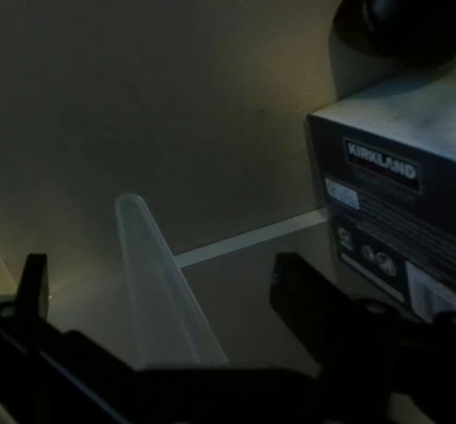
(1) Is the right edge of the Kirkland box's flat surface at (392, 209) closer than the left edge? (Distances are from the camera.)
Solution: yes
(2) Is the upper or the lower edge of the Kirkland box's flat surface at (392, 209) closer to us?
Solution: upper
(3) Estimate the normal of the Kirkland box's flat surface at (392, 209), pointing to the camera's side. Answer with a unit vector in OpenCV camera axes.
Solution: x=-0.90, y=0.39, z=-0.22
